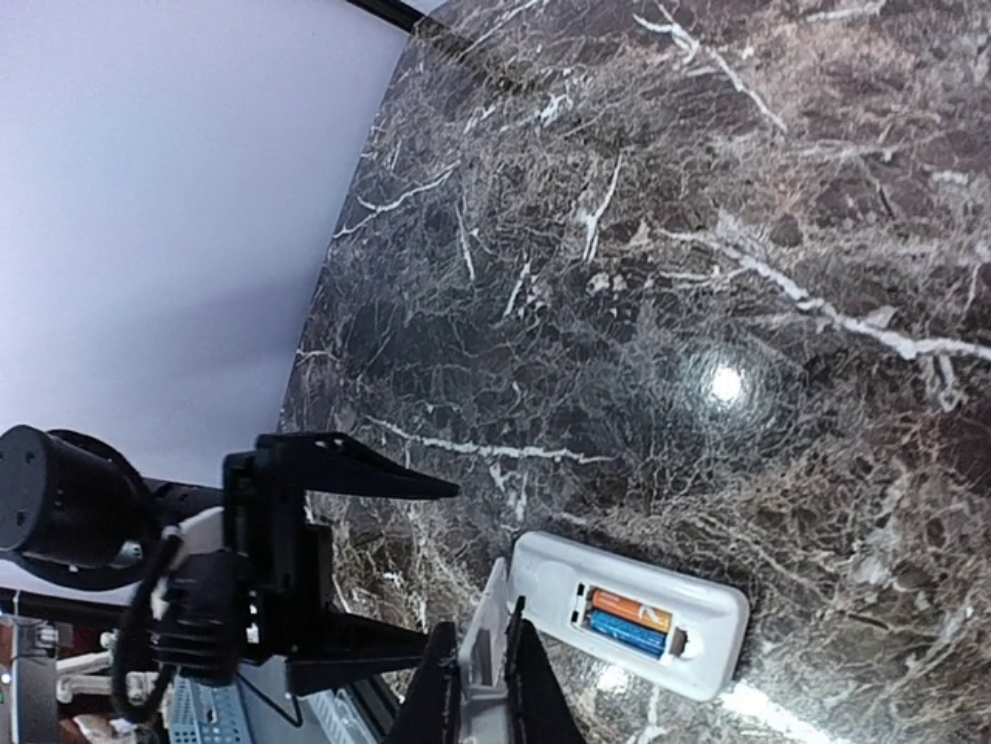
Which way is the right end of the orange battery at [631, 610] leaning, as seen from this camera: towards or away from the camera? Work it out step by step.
Ends: right [671, 624]; left [592, 596]
Axis, left to right (right, down, forward): [0.63, 0.00, -0.77]
Result: Towards the camera
